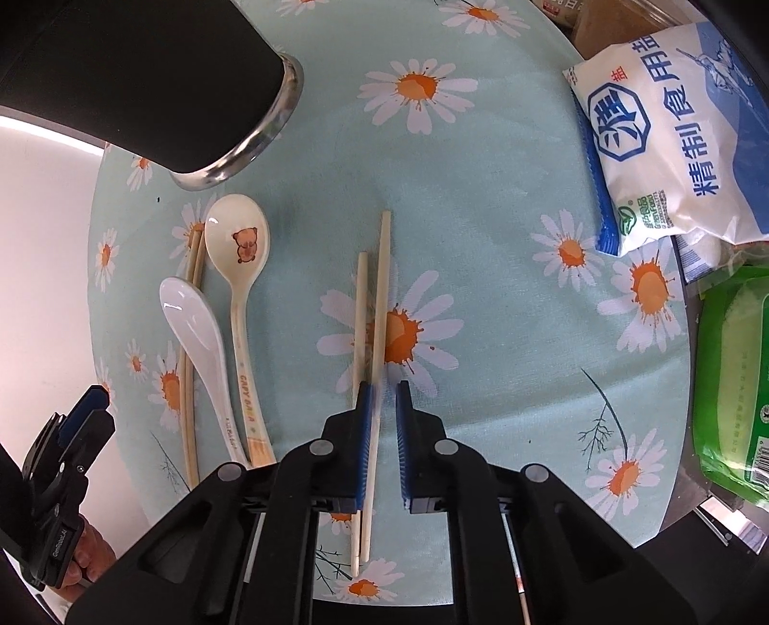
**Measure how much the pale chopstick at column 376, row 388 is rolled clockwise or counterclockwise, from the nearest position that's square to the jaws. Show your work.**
Ends: upper column 387, row 211; lower column 365, row 562
Axis, lower to upper (right, down, forward): [0.06, -1.00, -0.01]
Fingers: [-0.01, -0.24, 0.97]
Result: 4° clockwise

